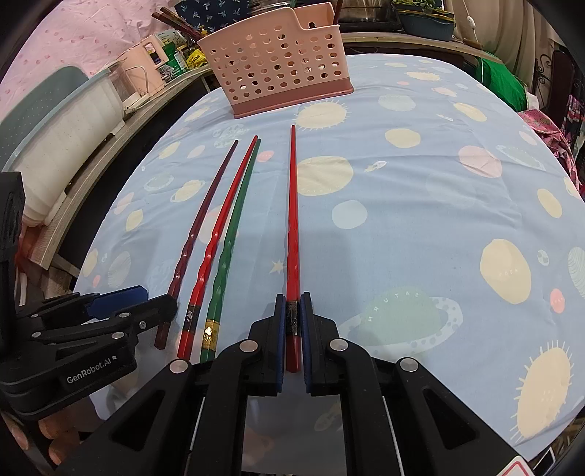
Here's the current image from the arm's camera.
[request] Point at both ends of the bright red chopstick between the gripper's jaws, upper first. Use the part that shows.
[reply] (293,125) and (293,372)
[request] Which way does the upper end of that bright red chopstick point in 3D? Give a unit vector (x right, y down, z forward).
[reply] (0.00, -0.80, 0.60)
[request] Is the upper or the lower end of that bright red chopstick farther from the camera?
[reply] The upper end.
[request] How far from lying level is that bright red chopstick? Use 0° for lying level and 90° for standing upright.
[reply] 3 deg.
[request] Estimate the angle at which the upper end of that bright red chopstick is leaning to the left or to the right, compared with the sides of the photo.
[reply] 0 deg.
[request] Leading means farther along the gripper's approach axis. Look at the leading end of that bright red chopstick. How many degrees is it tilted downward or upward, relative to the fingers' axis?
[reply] Upward by 40 deg.
